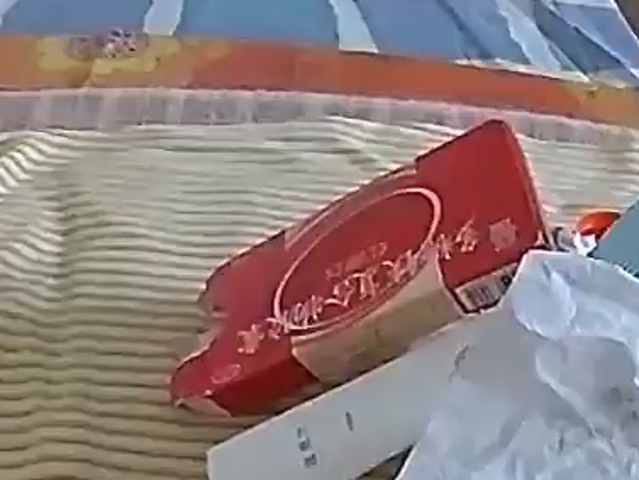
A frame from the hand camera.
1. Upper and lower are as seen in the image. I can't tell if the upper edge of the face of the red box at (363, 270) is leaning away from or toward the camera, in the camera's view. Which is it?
away
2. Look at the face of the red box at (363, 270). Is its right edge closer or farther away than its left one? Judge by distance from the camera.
closer
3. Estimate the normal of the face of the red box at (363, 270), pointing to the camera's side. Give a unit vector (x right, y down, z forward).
[-0.50, -0.62, -0.60]
